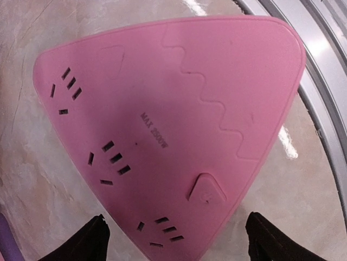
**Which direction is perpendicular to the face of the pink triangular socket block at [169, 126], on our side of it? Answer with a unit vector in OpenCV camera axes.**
[-0.26, 0.19, -0.95]

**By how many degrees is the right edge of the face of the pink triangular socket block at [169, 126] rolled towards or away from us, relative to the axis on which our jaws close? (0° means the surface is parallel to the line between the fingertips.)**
Towards by 15 deg.

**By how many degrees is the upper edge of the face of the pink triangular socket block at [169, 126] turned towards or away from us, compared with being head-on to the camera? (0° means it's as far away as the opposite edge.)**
Towards by 10 deg.

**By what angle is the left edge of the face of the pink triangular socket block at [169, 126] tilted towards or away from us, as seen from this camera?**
Away by 16 deg.

